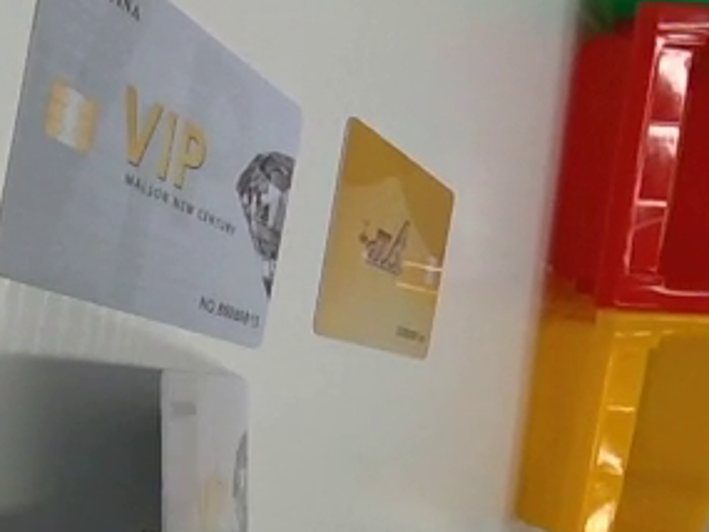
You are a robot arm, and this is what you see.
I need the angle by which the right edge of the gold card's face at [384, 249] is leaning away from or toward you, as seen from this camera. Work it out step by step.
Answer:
Normal (right, down, forward): [0.91, 0.10, -0.40]
Result: away from me by 68°
